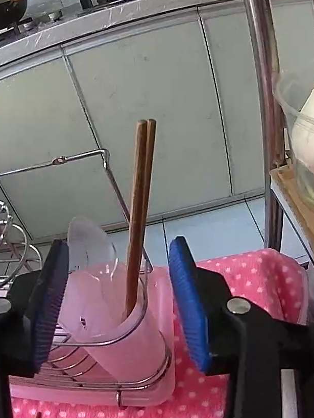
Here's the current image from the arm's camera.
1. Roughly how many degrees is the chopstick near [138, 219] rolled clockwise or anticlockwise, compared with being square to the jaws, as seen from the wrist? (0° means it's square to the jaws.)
Clockwise by 3°
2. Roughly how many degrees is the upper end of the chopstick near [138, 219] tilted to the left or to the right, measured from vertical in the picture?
Right by 5°
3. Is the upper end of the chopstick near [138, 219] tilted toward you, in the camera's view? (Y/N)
Y
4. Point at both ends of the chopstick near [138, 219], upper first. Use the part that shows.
[146, 119] and [128, 318]
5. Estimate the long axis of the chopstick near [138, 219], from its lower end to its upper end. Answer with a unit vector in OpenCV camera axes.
(0.10, -0.89, -0.44)
